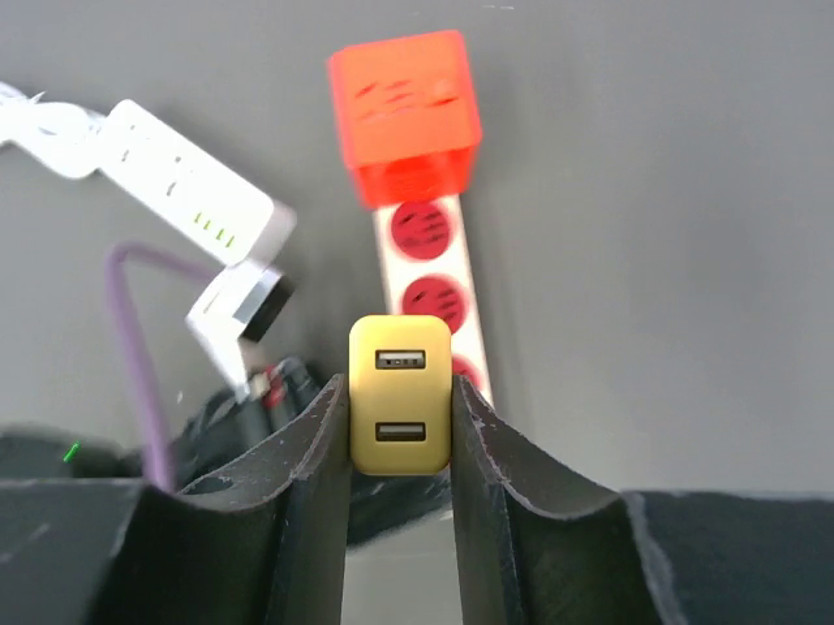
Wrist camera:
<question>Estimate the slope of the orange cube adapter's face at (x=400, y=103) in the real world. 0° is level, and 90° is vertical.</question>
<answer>8 degrees</answer>
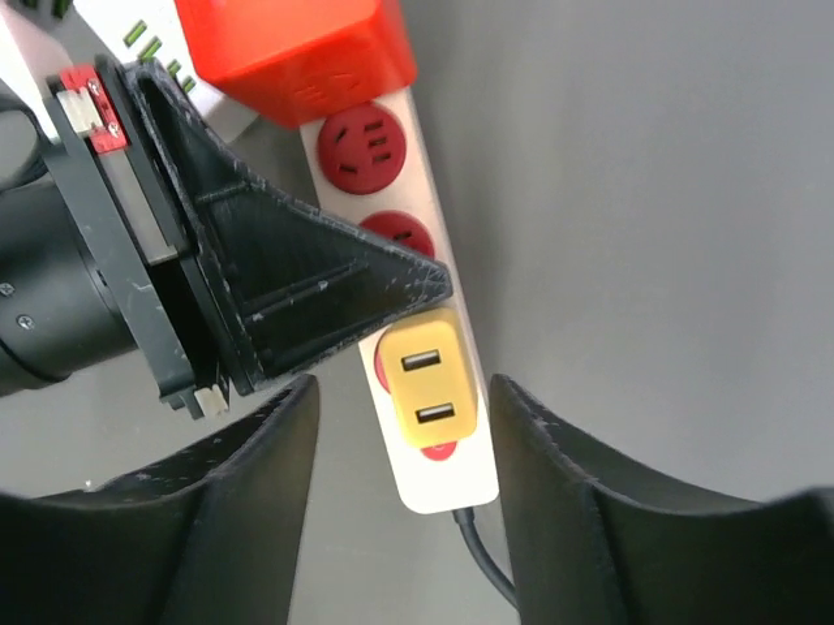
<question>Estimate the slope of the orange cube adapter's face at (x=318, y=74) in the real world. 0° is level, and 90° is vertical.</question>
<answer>88 degrees</answer>
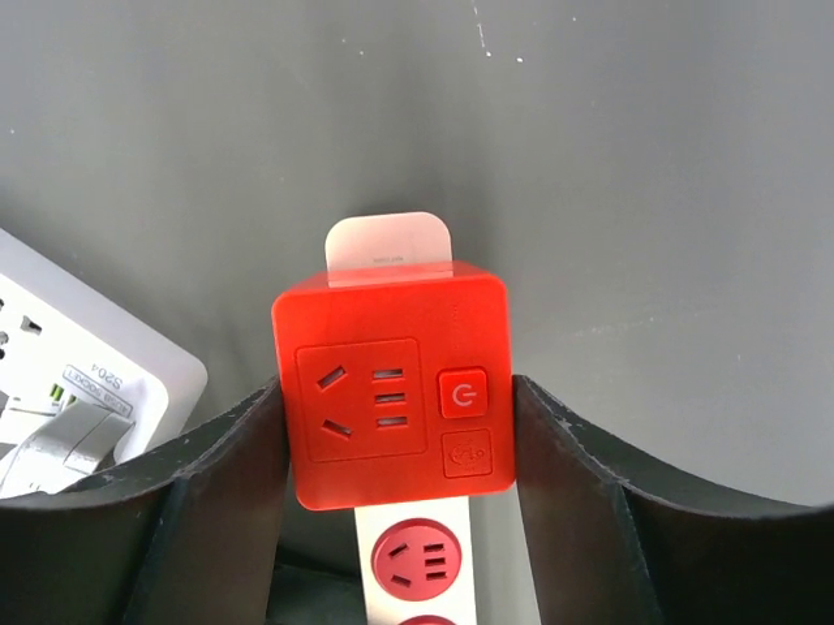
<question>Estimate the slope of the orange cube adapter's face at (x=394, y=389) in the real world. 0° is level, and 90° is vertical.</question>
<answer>11 degrees</answer>
